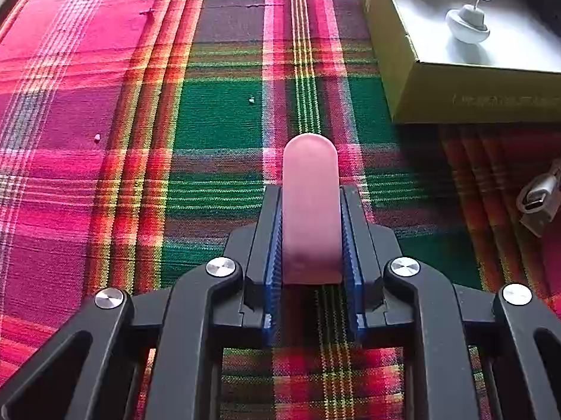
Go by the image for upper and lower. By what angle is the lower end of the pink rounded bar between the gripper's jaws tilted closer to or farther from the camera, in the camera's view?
Closer by 4 deg
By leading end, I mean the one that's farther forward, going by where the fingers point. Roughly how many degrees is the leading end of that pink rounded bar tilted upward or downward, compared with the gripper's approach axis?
Up by 55 deg
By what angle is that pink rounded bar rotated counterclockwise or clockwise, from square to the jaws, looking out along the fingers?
CW by 1 deg
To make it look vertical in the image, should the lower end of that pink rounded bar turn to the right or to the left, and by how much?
Turn it right by 1 deg
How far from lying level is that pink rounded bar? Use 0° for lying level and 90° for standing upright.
19 deg
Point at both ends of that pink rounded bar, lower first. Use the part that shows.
(309, 285) and (311, 133)
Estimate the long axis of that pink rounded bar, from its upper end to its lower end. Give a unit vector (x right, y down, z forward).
(-0.03, 1.00, -0.06)
